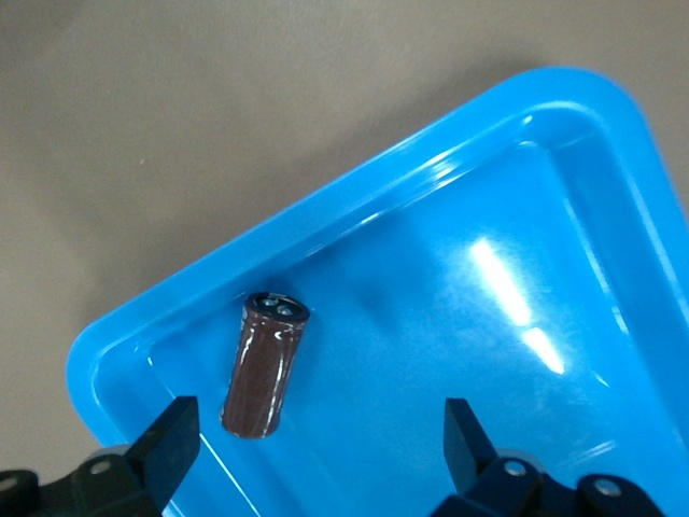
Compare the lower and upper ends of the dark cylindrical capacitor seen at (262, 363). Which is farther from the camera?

Lower.

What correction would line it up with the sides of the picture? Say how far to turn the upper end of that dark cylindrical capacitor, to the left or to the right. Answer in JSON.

{"turn": "left", "degrees": 13}

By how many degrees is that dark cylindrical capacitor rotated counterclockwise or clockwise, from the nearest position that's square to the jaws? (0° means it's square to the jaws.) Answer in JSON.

{"direction": "CW", "degrees": 16}

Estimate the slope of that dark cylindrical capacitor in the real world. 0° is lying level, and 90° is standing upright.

1°.

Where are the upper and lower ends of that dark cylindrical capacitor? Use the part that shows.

(278, 294) and (245, 437)

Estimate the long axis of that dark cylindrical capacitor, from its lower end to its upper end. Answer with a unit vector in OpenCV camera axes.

[0.25, -0.94, -0.21]

